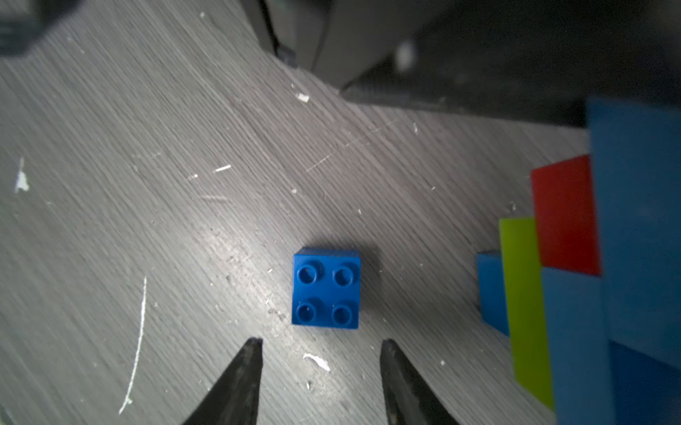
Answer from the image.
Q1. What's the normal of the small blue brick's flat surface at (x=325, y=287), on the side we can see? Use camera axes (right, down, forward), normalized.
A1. x=-0.03, y=0.02, z=-1.00

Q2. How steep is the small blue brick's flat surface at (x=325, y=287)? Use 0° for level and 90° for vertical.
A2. 1 degree

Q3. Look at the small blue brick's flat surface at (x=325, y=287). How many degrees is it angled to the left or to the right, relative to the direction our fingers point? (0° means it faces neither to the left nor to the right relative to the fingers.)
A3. 4 degrees left

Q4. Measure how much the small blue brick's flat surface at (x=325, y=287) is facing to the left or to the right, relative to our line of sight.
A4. 6 degrees left

